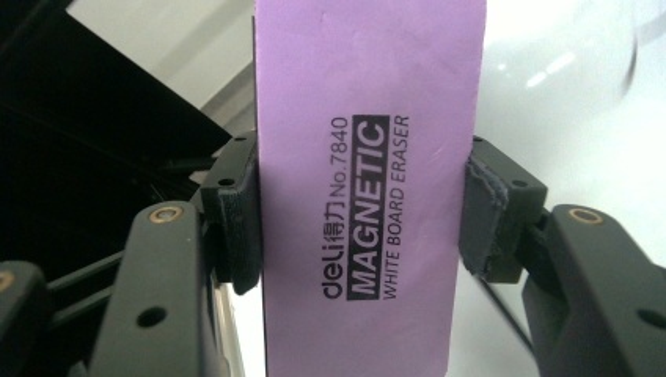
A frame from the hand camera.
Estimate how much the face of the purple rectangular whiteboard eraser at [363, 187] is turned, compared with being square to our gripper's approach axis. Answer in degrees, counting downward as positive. -5
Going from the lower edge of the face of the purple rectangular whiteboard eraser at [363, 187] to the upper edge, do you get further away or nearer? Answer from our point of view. Nearer.
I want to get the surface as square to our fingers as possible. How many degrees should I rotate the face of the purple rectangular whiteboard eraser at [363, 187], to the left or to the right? Turn it left by 4°.
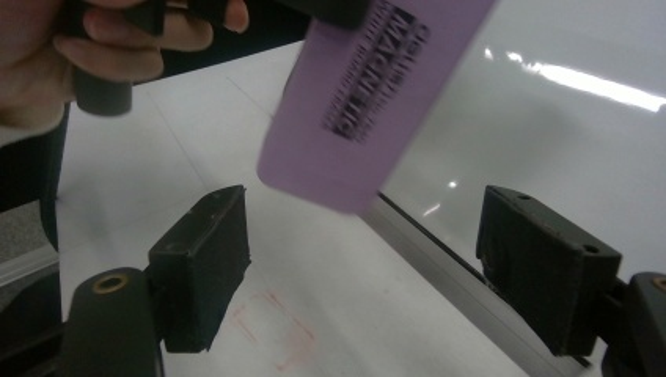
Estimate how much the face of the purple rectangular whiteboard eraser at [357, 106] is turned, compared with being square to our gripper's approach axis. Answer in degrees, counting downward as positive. 8
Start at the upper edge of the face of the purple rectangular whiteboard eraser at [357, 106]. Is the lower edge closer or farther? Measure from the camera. Farther.
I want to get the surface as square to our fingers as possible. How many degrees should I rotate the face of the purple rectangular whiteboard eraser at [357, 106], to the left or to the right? Turn it right by 4°.
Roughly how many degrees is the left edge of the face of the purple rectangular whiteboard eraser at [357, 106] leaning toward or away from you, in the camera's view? 0°.
